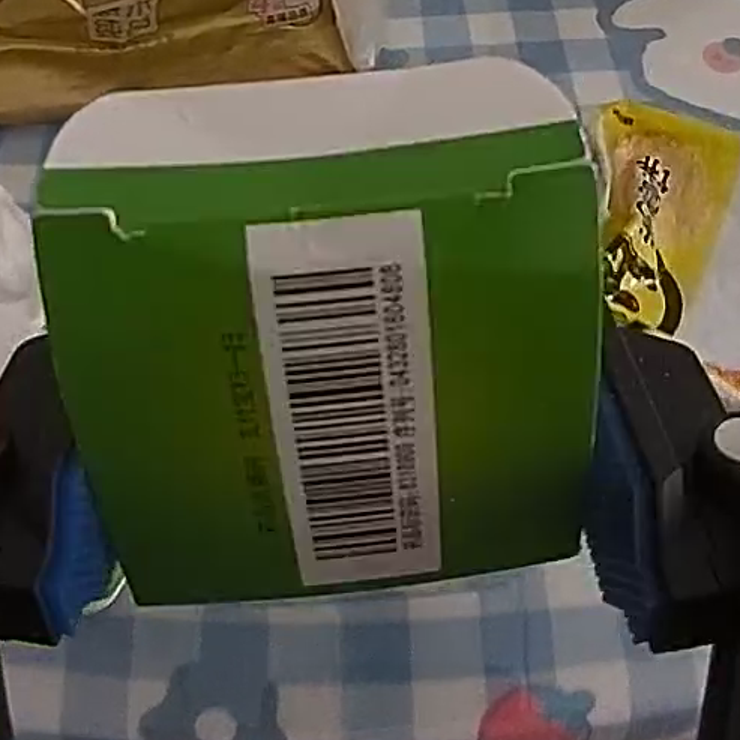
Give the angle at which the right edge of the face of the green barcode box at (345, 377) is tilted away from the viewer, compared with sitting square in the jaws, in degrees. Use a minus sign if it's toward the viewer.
5

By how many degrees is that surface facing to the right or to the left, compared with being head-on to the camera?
5 deg to the right.

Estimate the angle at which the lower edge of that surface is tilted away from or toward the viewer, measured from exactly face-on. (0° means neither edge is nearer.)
31 deg away from the viewer.

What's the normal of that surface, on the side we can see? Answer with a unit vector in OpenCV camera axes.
[0.10, 0.51, -0.86]

